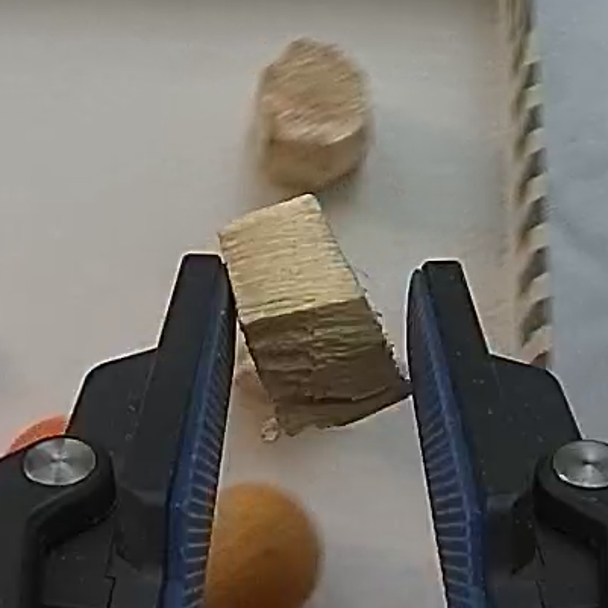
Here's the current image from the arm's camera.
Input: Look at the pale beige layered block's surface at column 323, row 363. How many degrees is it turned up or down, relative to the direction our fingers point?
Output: 10° down
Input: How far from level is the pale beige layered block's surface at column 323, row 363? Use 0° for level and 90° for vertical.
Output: 56°
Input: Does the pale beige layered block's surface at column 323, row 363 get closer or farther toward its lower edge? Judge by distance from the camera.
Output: farther
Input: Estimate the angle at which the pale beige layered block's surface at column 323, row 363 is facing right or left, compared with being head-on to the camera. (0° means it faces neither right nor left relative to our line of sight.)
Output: 4° right
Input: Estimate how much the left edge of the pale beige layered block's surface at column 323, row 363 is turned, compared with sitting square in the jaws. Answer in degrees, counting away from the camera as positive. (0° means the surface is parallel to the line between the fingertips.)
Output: -2
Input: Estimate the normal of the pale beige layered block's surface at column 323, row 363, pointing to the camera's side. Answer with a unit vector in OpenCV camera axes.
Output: [0.03, 0.63, -0.77]
